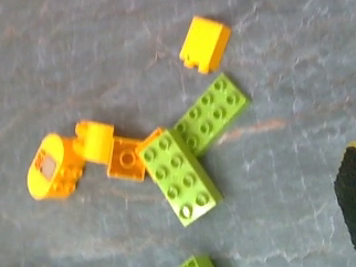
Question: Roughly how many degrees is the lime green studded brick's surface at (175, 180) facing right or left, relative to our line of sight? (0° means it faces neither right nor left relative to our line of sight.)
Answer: 22 deg left

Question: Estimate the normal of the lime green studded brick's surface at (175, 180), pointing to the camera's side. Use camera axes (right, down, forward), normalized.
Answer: [-0.37, 0.07, -0.93]

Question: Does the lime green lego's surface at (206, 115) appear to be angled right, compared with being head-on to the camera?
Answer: no

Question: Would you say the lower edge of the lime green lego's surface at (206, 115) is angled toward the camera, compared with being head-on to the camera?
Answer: yes

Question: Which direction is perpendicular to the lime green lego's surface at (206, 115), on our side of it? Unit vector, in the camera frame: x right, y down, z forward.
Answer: [-0.53, -0.12, -0.84]

